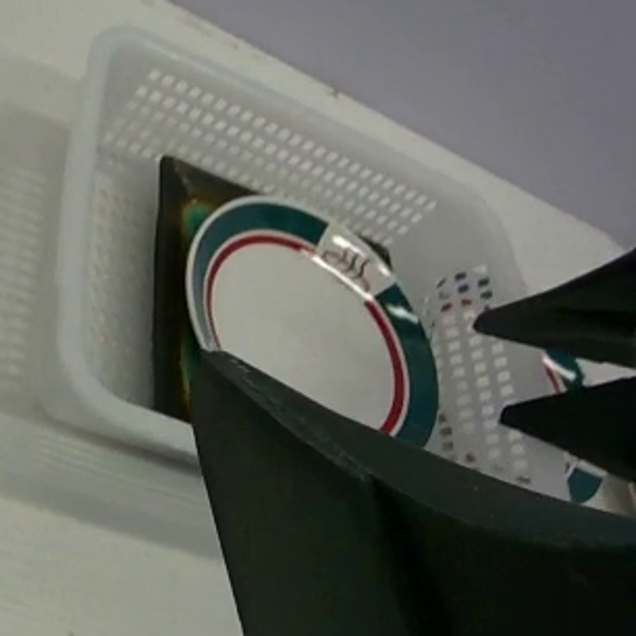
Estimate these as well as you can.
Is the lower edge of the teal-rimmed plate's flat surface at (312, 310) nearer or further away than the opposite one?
Nearer.

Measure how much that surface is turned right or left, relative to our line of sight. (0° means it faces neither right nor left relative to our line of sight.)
39° right.

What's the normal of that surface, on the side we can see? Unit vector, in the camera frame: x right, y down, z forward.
x=0.61, y=-0.29, z=-0.74

